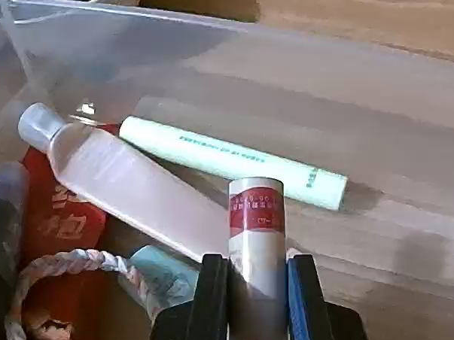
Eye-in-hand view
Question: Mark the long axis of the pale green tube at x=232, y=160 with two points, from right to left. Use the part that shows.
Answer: x=344, y=191 and x=119, y=129

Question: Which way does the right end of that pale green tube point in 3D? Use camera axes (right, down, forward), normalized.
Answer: [0.92, 0.26, -0.29]

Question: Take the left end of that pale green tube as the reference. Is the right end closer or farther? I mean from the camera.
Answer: closer

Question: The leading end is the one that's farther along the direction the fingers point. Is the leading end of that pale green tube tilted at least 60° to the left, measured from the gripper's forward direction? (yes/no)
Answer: yes

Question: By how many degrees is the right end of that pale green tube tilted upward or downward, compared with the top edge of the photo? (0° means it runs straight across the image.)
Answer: 15° downward

